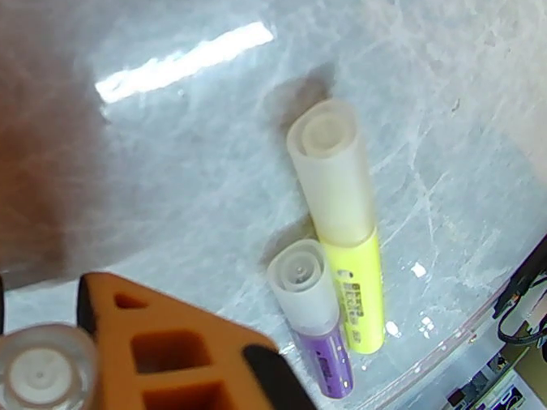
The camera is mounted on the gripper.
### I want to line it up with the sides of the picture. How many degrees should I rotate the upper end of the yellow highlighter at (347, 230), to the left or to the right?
turn it 13 deg right

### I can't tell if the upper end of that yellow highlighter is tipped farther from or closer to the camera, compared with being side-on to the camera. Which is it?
closer

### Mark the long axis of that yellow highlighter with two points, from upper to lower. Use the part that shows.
(312, 105) and (369, 353)

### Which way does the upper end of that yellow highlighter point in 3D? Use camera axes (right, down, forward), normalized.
(-0.27, -0.57, -0.78)

